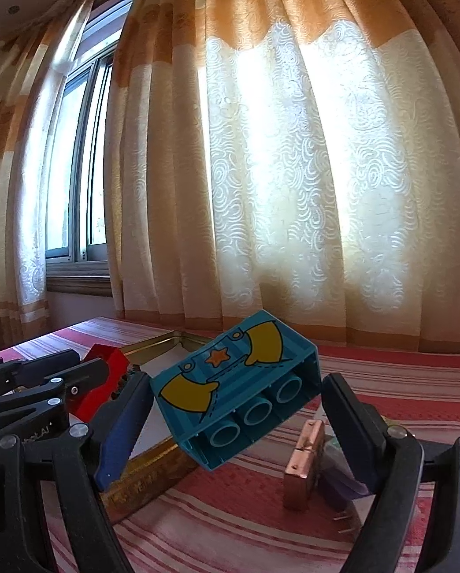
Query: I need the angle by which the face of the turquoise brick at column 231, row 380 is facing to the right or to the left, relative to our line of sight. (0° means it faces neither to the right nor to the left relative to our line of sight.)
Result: Left by 20°.
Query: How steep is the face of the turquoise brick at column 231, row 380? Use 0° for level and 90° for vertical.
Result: 30°.
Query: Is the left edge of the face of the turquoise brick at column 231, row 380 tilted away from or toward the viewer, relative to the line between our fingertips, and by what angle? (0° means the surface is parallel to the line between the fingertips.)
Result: Away by 16°.
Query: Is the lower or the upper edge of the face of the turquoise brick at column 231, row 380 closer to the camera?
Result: Lower.
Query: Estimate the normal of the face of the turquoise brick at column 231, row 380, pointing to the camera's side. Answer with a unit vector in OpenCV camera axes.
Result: (-0.29, -0.79, -0.54)
